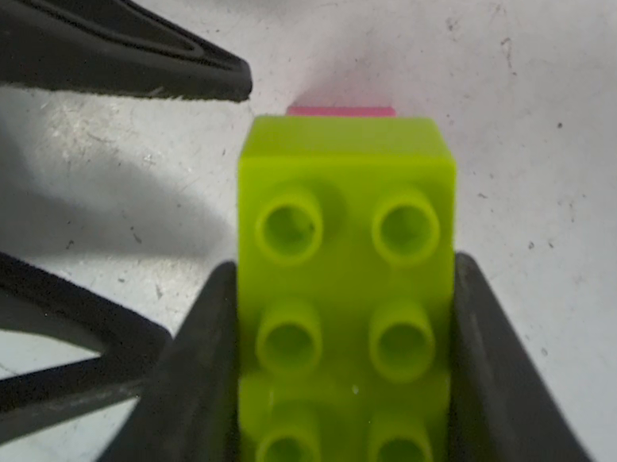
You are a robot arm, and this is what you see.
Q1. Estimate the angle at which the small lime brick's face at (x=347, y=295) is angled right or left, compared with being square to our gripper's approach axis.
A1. 3 deg right

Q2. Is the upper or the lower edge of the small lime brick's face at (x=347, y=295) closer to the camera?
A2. the upper edge

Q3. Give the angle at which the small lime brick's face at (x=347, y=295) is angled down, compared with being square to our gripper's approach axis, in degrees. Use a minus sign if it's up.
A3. -24

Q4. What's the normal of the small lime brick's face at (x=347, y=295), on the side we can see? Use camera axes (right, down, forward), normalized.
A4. x=-0.01, y=0.44, z=-0.90

